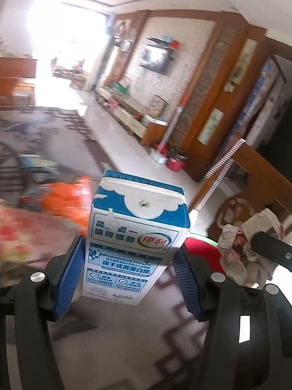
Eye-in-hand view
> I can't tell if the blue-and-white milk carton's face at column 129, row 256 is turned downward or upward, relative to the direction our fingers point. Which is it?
down
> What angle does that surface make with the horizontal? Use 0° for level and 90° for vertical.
90°
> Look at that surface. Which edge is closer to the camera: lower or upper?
the upper edge
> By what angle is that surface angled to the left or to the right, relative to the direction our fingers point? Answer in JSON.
{"direction": "left", "degrees": 6}
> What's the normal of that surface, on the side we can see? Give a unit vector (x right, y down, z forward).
(-0.02, 0.58, -0.81)
